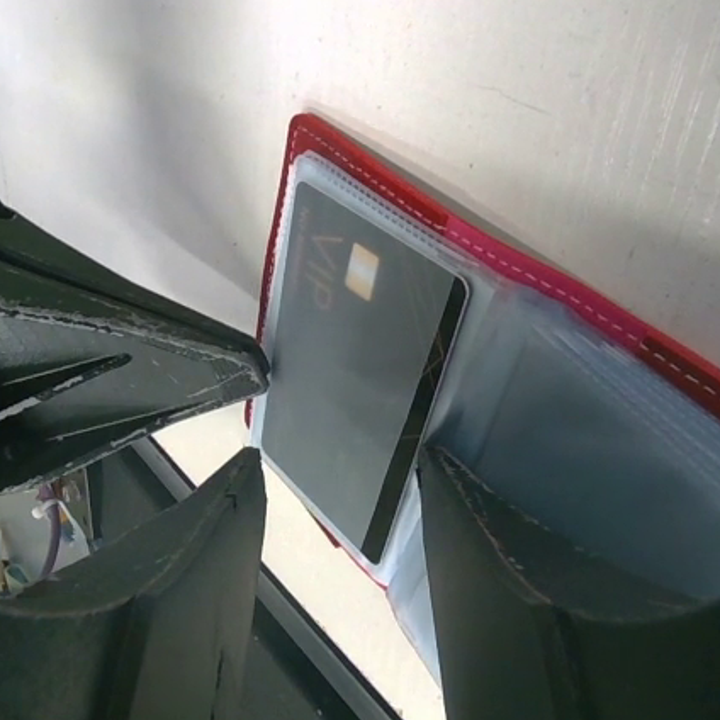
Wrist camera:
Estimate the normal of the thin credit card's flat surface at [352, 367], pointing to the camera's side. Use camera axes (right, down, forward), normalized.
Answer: (-0.74, 0.24, -0.63)
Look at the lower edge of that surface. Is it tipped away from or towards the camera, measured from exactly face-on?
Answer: Away from the camera
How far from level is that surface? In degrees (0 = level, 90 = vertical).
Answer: 1 degree
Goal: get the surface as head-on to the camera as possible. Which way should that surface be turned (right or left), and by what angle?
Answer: Turn it 51 degrees right
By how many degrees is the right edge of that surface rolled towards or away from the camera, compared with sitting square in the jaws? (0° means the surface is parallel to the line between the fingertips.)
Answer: 49 degrees towards the camera
